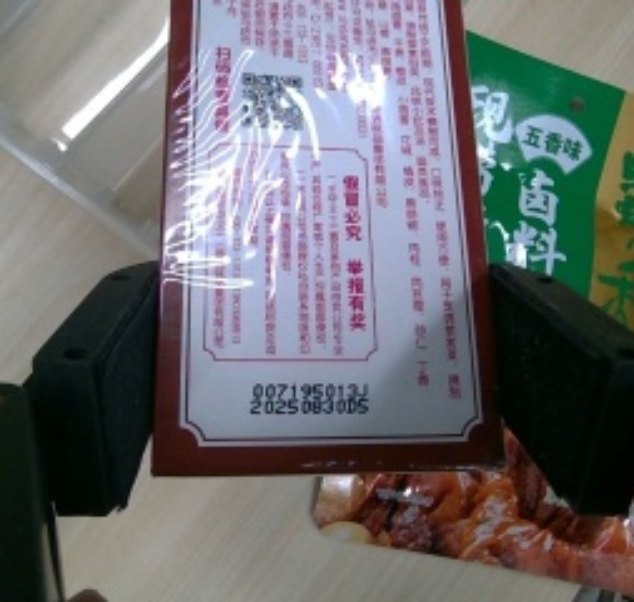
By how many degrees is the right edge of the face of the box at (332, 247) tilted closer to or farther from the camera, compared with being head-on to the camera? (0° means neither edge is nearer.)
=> farther from the camera by 11 deg
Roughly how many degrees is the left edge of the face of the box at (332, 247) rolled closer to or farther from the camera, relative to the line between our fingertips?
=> closer to the camera by 6 deg
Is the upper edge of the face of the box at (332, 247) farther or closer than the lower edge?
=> farther
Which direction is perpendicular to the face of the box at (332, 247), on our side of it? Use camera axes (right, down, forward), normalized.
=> [0.15, -0.21, -0.97]
